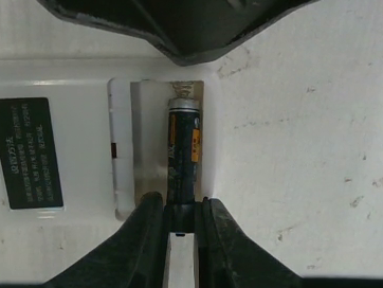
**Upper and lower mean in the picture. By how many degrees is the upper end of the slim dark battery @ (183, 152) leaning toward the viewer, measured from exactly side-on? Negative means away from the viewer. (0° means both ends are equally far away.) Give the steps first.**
Ends: upper (186, 99); lower (180, 205)
Axis, lower to upper (right, down, forward): (0.06, -1.00, -0.01)
Result: 2

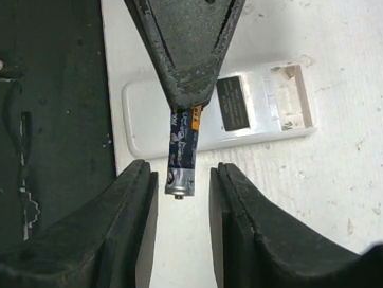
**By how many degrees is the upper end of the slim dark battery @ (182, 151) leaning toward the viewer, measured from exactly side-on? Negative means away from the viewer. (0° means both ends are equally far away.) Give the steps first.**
Ends: upper (185, 105); lower (179, 198)
Axis, lower to upper (right, down, forward): (0.06, -0.99, 0.09)
Result: -4

